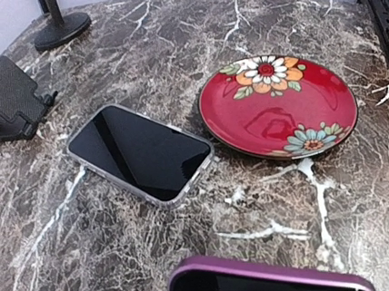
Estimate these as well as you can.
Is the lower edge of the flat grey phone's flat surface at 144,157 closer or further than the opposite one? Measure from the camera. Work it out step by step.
Normal (right, down, forward): [-0.15, -0.66, -0.74]
Result: Closer
